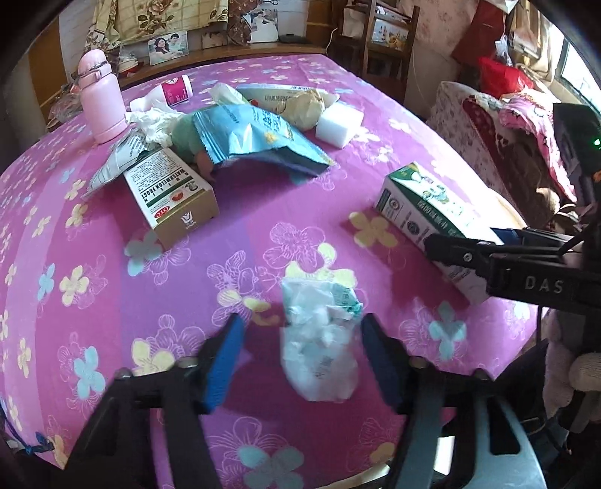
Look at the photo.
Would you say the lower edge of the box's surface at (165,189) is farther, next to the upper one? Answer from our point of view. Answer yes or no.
No.
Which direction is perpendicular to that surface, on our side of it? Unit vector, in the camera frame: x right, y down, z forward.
[0.08, -0.55, -0.83]
